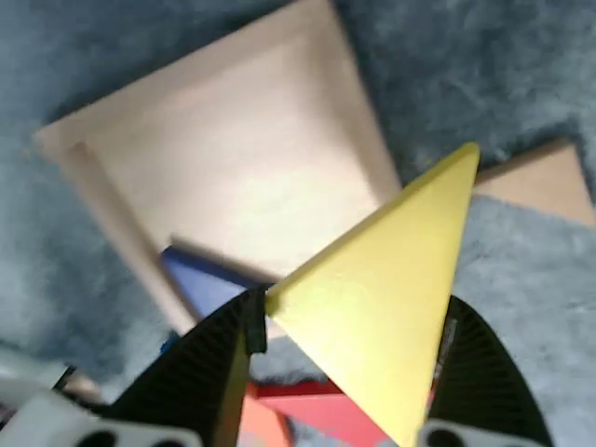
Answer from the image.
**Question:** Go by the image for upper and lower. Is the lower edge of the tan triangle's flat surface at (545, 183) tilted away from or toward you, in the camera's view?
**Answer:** Away.

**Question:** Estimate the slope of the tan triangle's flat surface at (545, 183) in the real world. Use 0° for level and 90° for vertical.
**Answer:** 3 degrees.

